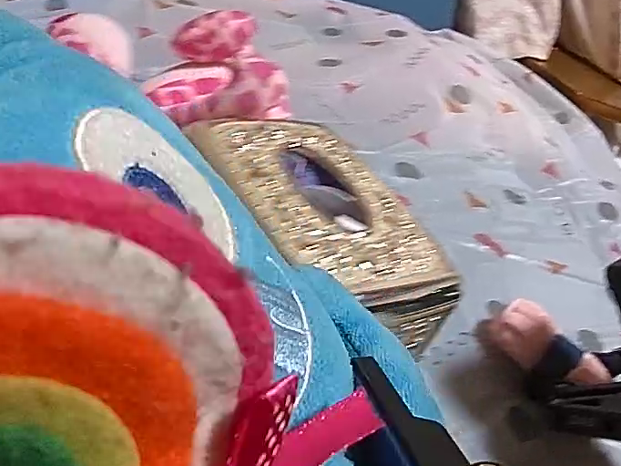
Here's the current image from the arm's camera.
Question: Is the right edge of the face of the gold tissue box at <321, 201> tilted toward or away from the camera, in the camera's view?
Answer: away from the camera

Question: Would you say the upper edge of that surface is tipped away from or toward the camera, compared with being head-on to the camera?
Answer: away from the camera

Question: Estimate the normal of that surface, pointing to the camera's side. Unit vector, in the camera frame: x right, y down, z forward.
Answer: x=0.32, y=-0.76, z=-0.57

